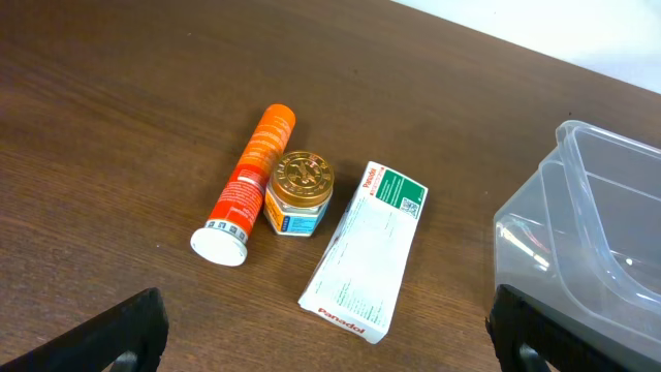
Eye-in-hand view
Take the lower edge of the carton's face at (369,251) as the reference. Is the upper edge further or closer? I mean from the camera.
Further.
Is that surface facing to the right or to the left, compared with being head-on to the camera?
To the right.
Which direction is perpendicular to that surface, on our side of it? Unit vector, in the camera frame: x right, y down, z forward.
[0.21, -0.58, -0.79]
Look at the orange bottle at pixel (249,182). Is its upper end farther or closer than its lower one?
Farther.
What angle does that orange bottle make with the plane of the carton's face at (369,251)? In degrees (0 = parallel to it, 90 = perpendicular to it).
4°.
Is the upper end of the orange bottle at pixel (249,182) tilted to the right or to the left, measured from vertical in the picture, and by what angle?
24° to the right.
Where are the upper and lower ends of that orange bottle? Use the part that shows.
(284,105) and (213,262)
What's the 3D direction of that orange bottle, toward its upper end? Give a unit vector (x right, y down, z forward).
[0.16, -0.72, 0.67]
